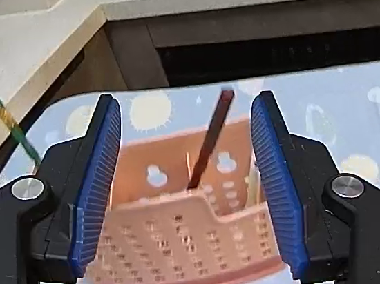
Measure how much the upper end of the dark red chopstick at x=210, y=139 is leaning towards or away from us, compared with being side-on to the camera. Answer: towards by 47°
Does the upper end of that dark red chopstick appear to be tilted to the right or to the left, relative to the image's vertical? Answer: right
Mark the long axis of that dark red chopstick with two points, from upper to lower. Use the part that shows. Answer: x=230, y=88 and x=190, y=190
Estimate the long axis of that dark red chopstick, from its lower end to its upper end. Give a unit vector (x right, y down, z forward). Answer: x=0.22, y=-0.65, z=-0.73
